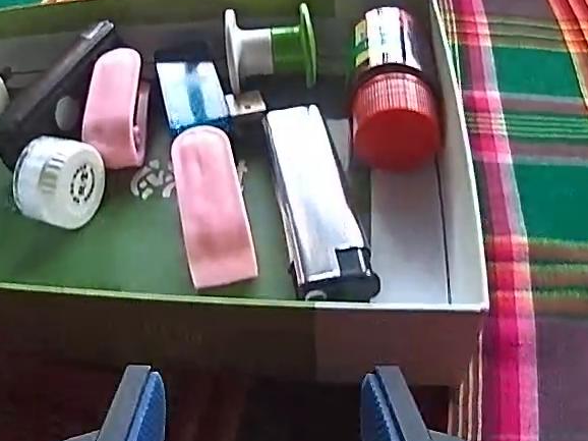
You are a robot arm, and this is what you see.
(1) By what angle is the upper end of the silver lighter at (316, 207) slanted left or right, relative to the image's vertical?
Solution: 17 degrees left
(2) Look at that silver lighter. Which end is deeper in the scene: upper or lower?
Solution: the upper end
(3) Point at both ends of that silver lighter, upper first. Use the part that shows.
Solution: (285, 106) and (345, 308)
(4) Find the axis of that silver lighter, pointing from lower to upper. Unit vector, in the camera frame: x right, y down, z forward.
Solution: (-0.19, -0.71, 0.67)
